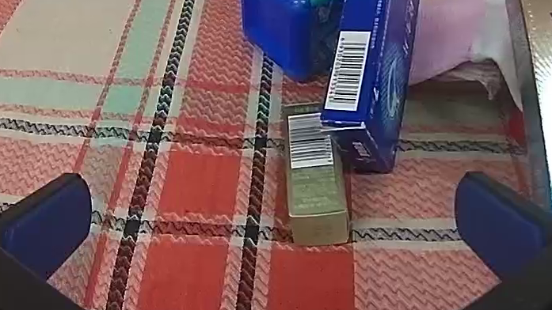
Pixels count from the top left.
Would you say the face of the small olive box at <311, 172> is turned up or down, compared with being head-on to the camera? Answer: Up
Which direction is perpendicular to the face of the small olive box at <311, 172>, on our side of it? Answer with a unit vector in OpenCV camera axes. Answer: (-0.08, -0.63, -0.77)
